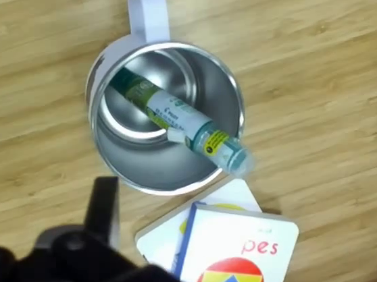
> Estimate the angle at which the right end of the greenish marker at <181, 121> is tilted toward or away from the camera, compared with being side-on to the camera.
Toward by 36 deg
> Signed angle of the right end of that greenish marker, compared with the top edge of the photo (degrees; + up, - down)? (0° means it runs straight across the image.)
-35
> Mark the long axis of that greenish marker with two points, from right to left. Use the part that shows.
<249, 168> and <114, 74>
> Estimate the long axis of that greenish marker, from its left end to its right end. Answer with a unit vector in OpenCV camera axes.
(0.68, 0.49, -0.55)
